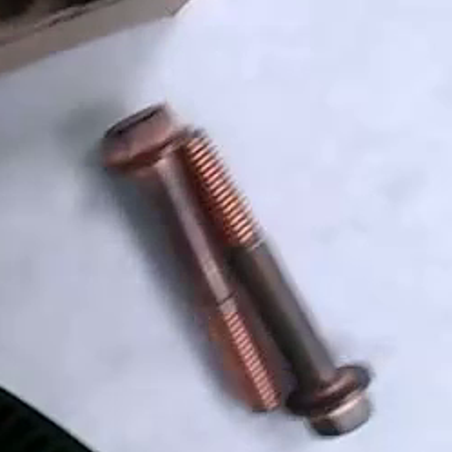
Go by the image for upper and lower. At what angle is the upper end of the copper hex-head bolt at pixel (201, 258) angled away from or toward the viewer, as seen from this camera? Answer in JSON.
{"direction": "toward", "degrees": 14}
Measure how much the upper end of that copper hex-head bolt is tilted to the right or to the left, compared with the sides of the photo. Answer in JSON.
{"direction": "left", "degrees": 24}
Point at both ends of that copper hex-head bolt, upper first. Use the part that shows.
(137, 114) and (269, 410)
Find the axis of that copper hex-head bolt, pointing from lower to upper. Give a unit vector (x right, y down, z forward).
(-0.38, -0.90, -0.21)
